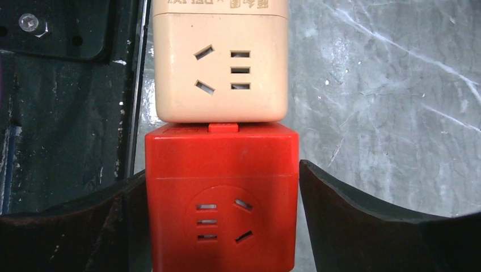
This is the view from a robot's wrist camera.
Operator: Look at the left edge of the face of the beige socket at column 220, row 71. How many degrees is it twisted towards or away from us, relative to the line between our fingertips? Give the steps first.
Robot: Normal (right, down, forward): [0.05, 0.09, -0.99]
Line between the fingertips: [1.00, 0.00, -0.02]
Result: 4° towards.
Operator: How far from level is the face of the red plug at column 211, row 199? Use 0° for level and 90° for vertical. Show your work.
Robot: Normal (right, down, forward): [0.05, 0.12, -0.99]
Up: [0.06, 0.01, -1.00]
Result: 7°.
